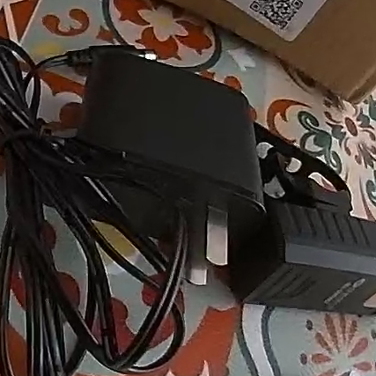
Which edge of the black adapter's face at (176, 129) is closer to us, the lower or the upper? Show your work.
Normal (right, down, forward): [0.43, -0.55, -0.72]
Result: Lower

